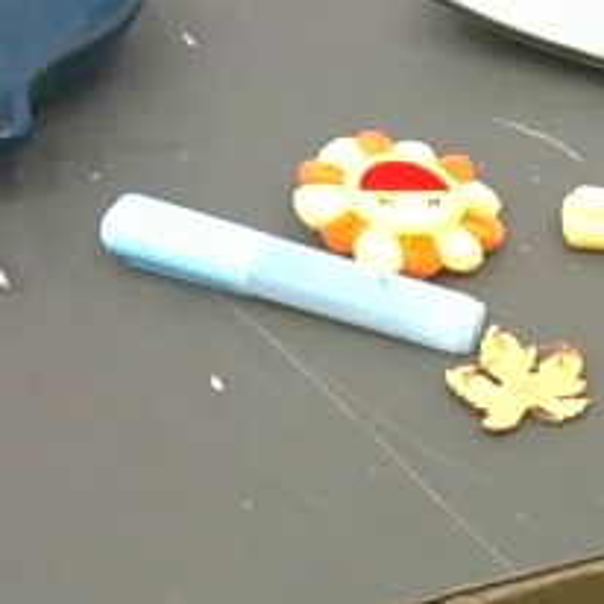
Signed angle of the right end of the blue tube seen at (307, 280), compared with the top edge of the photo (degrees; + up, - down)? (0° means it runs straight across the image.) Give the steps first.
Ends: right (482, 333); left (101, 218)
Result: -17
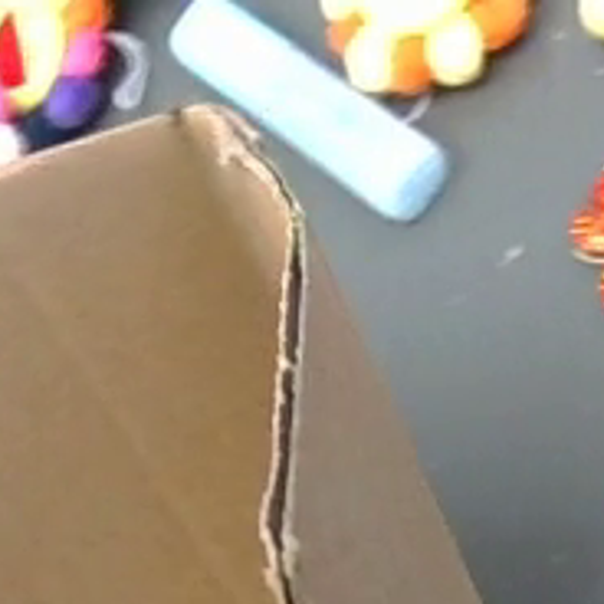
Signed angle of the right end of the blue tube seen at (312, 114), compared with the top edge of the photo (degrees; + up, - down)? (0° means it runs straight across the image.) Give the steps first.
Ends: right (440, 191); left (172, 29)
Result: -31
